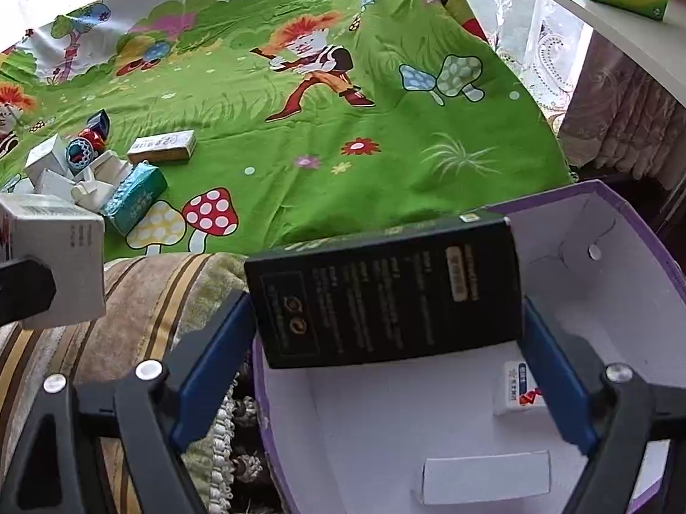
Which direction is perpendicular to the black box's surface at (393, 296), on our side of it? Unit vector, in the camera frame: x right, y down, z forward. (-0.20, 0.11, -0.97)
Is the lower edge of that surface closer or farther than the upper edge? farther
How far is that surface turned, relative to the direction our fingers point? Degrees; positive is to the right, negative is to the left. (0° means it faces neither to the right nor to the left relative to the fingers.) -5
